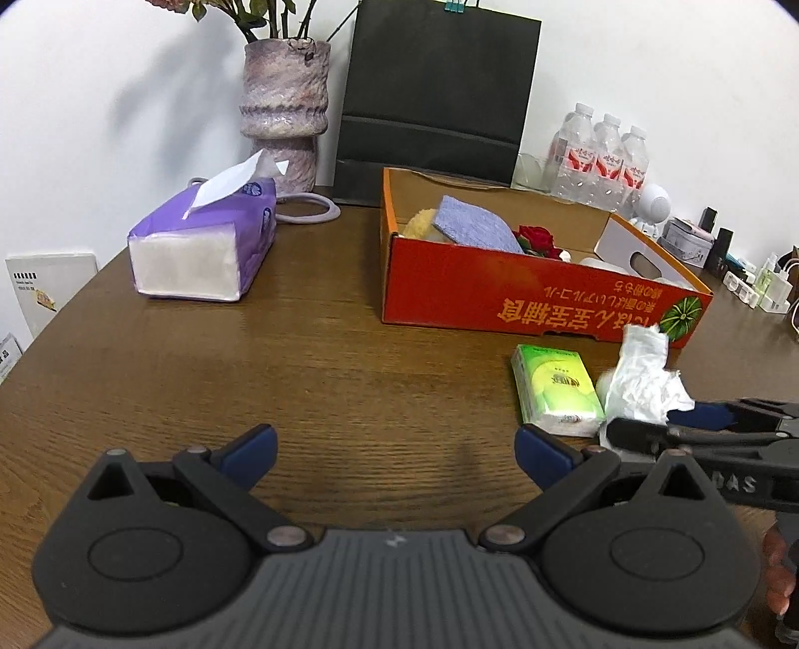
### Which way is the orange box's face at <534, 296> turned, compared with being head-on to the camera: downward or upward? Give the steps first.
Normal (right, down, forward): (0.04, 0.62, -0.78)
Result: Downward.

